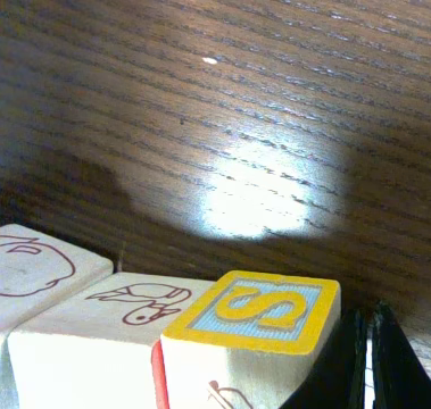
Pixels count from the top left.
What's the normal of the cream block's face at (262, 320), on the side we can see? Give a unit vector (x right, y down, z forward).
(-0.19, -0.88, -0.44)

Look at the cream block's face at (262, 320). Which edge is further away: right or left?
left

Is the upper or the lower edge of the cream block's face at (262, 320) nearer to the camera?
lower

